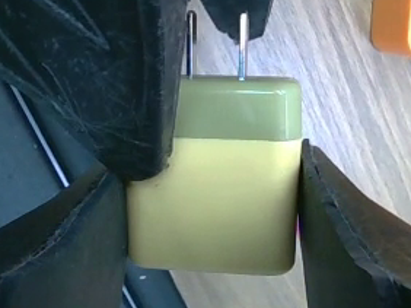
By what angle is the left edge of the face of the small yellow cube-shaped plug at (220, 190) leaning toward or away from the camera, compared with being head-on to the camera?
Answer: away from the camera by 8 degrees
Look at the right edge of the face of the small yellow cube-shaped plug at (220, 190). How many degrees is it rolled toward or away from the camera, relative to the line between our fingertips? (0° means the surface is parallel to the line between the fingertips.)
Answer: toward the camera by 6 degrees
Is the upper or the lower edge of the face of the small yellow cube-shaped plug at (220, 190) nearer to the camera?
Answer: the upper edge
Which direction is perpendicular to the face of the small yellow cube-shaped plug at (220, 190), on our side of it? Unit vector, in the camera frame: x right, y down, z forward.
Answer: [-0.16, 0.23, -0.96]
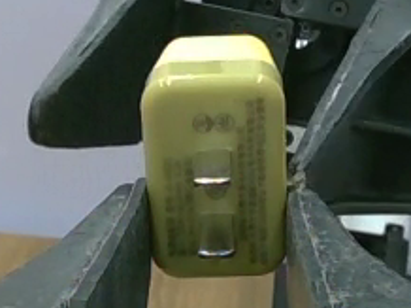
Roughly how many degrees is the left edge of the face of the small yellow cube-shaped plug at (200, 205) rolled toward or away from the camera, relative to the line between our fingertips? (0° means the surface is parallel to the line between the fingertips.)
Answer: toward the camera by 4 degrees
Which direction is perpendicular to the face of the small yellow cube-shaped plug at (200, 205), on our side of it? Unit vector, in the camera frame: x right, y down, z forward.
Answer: [0.01, 0.38, -0.93]
